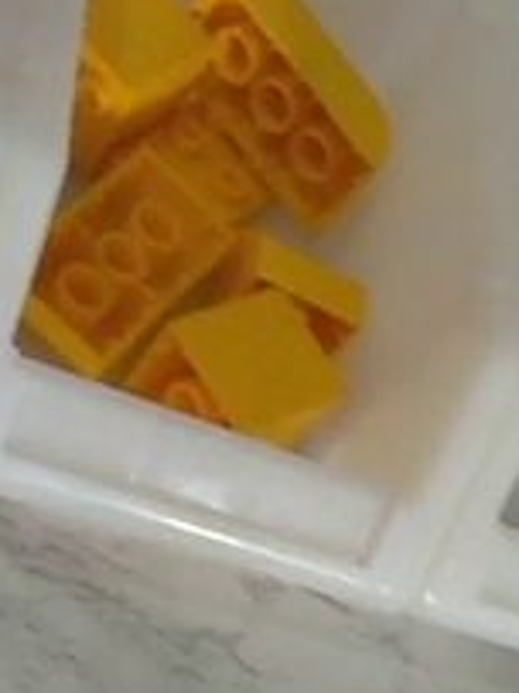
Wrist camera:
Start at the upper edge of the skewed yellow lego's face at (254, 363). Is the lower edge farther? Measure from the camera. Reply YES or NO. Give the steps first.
Normal (right, down, forward): [0.50, -0.48, -0.72]
Result: NO

